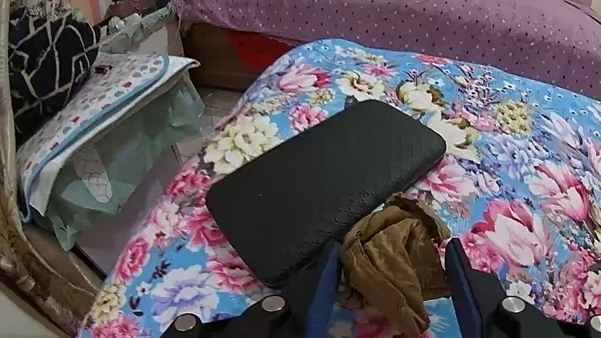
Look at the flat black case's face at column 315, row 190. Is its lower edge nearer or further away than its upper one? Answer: Nearer.
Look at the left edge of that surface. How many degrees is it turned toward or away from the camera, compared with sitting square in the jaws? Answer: Toward the camera by 7°.
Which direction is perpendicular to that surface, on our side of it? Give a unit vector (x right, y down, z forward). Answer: x=-0.08, y=-0.67, z=-0.73
